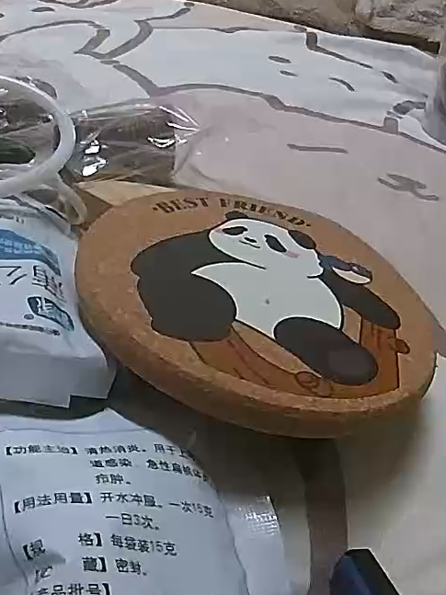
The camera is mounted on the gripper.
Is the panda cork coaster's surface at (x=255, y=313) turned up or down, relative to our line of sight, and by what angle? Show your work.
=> Normal (right, down, forward): x=0.25, y=-0.81, z=-0.53
Result: 56° up
